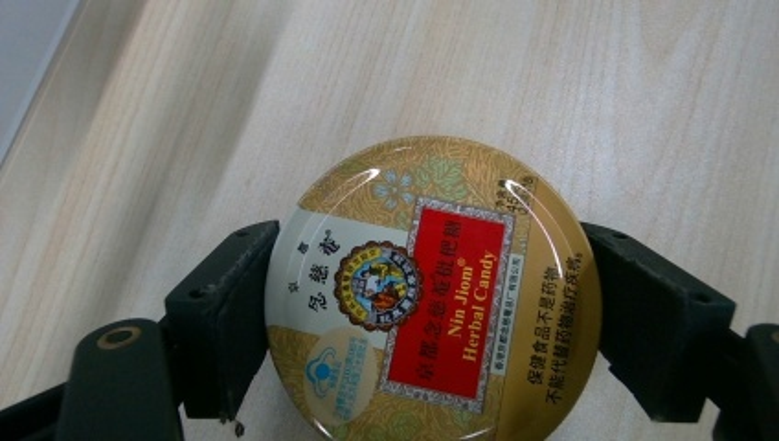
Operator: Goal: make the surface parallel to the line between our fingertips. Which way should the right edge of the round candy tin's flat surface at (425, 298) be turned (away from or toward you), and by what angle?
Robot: 0 degrees
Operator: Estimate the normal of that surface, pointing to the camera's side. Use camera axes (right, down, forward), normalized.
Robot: x=-0.01, y=-0.15, z=-0.99
